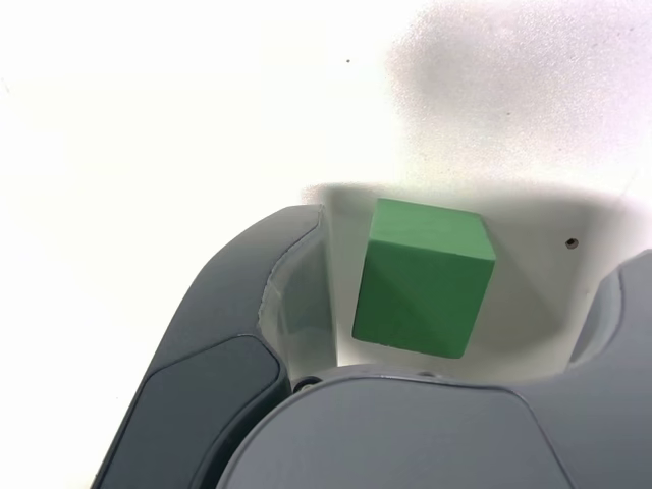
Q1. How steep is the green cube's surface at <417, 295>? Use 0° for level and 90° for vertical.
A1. 7°

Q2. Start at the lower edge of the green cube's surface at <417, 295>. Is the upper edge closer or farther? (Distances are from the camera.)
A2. closer

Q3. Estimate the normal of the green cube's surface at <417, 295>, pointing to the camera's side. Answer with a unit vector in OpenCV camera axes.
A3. [-0.13, 0.32, -0.94]

